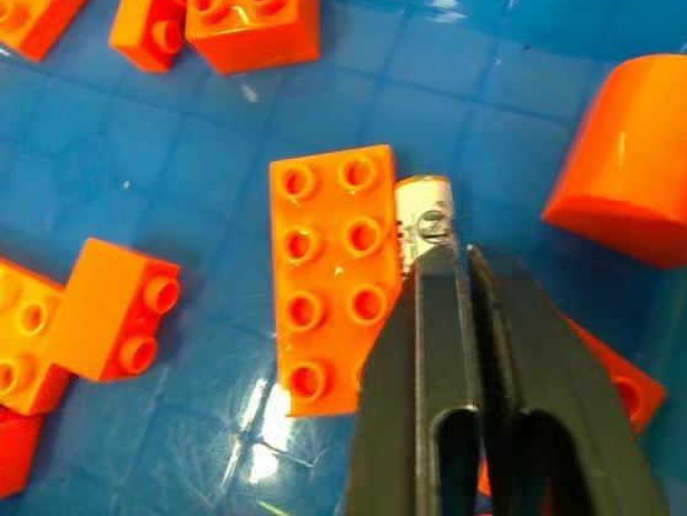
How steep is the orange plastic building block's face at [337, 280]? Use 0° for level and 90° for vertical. 4 deg
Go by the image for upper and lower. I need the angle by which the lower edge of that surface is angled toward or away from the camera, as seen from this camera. 7 deg toward
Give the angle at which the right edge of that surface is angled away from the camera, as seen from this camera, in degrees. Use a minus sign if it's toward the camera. -13
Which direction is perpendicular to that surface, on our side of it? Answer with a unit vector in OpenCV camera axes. x=-0.21, y=-0.16, z=-0.96
